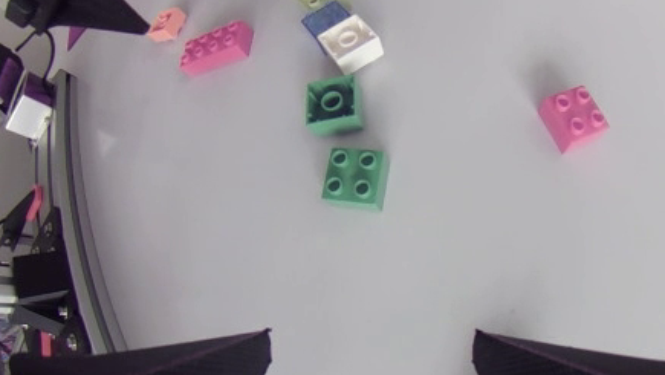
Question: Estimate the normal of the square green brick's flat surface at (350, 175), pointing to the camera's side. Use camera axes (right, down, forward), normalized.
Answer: x=-0.32, y=-0.28, z=-0.91

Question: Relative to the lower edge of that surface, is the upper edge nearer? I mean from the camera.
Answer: no

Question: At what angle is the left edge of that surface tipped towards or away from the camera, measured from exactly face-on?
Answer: away from the camera by 16 degrees

